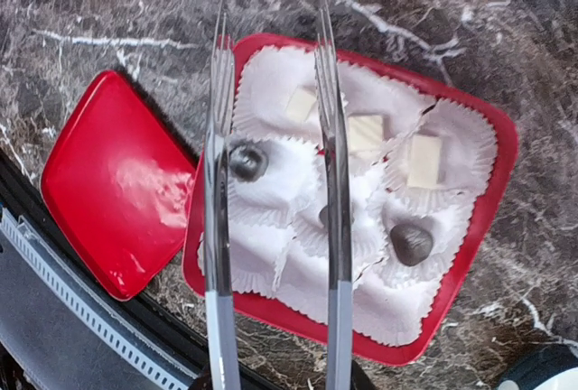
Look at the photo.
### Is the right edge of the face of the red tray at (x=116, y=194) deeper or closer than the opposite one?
Closer

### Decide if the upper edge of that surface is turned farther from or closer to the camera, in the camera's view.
Closer

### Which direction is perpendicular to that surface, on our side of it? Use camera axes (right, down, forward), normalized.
(-0.21, 0.18, -0.96)

